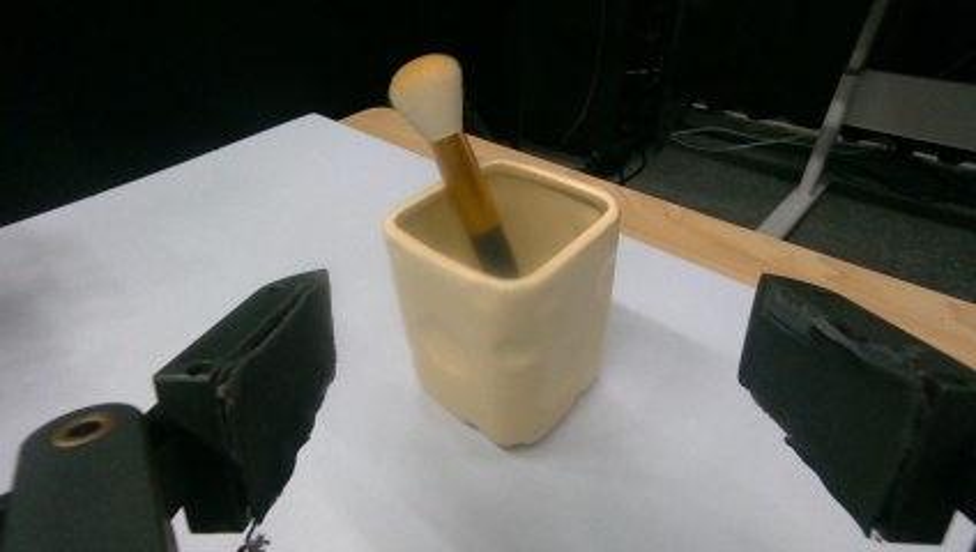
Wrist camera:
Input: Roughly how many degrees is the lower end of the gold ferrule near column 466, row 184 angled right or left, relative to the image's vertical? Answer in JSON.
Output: {"direction": "right", "degrees": 24}
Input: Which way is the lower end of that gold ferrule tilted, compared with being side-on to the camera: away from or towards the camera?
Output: Away
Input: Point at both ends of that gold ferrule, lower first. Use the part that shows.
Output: column 486, row 230 and column 444, row 137
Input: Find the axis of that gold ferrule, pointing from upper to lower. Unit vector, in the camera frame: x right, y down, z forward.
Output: [0.39, 0.84, 0.39]
